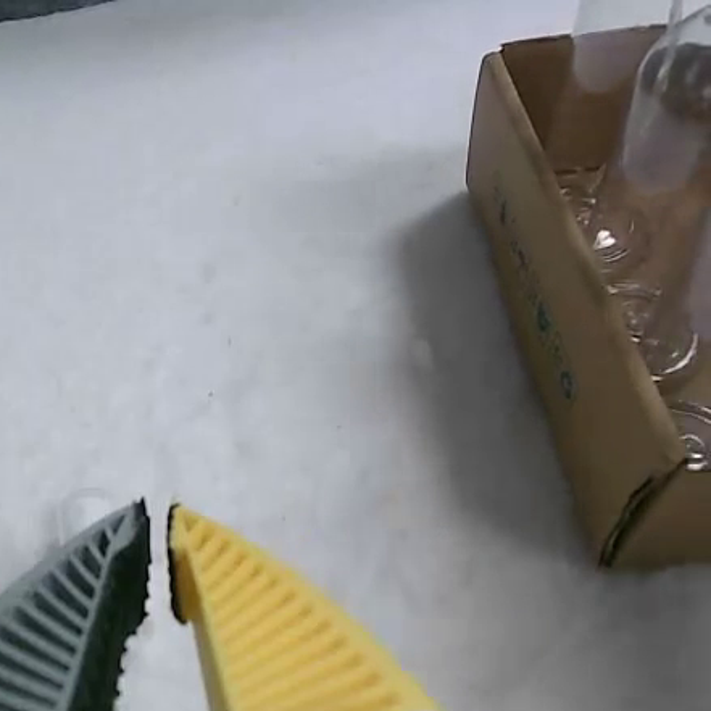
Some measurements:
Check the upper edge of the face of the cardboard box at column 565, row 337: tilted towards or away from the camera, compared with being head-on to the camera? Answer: towards
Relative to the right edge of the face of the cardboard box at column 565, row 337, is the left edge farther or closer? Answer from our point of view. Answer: farther
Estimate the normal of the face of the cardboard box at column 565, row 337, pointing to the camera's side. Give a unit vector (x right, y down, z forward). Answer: [-0.99, 0.09, -0.10]
